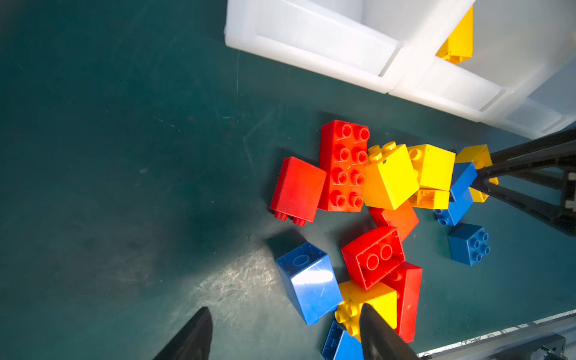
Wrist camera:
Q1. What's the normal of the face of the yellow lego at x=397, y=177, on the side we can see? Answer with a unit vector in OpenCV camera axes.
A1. (0.35, 0.04, -0.93)

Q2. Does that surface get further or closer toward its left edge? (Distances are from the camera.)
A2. Closer

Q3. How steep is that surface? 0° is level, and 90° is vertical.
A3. 1°

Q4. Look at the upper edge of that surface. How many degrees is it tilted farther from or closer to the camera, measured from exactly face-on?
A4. Closer by 4°

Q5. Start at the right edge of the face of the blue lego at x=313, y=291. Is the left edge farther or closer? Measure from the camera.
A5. Closer

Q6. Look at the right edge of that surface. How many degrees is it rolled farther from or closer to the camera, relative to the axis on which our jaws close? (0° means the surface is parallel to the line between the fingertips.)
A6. Farther by 20°

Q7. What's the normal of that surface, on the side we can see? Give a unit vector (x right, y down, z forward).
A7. (0.36, 0.01, -0.93)

